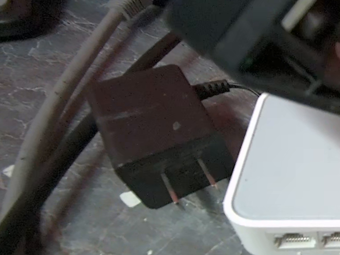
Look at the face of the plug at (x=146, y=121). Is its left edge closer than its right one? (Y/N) N
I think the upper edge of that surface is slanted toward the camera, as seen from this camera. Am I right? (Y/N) N
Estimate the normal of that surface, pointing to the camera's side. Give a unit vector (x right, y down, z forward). (-0.35, -0.68, -0.65)
